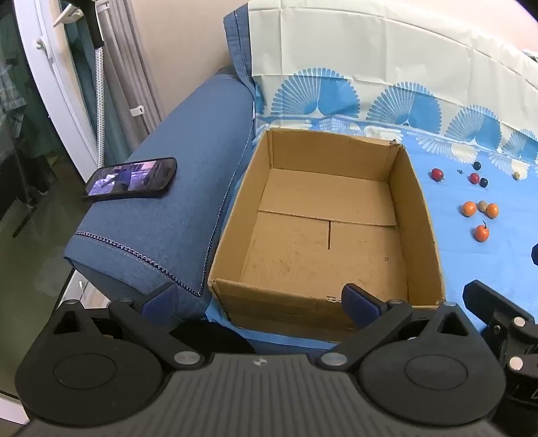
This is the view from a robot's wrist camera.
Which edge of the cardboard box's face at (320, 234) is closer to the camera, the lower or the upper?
The lower edge
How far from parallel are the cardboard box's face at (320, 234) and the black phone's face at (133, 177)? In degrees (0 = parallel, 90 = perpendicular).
3 degrees
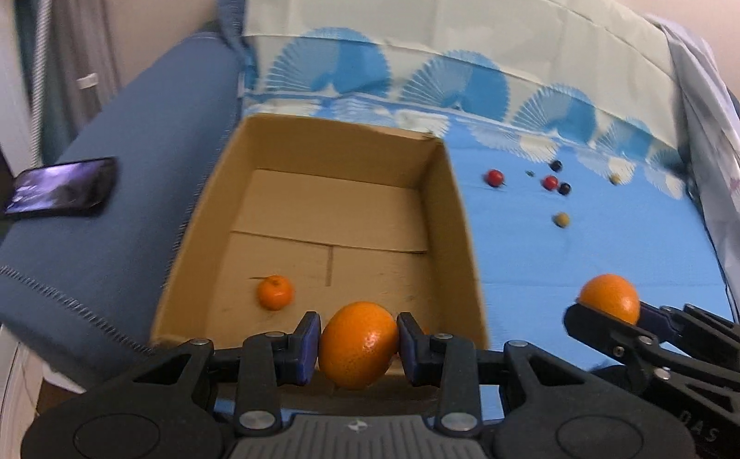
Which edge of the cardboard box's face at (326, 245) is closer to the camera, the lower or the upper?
The lower edge
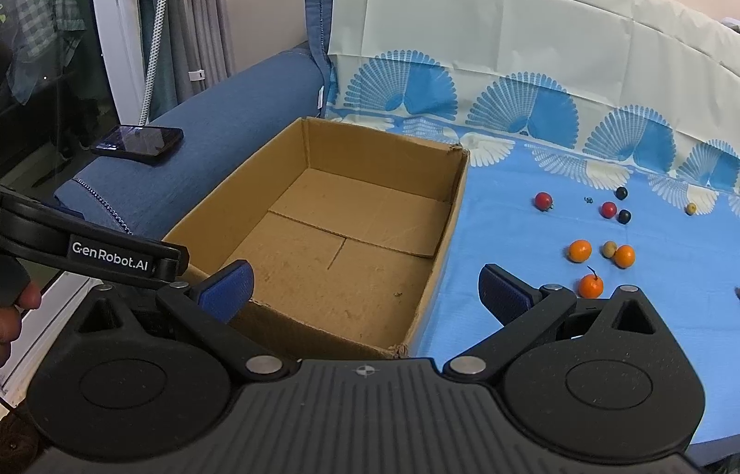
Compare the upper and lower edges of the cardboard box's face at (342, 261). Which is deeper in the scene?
The upper edge
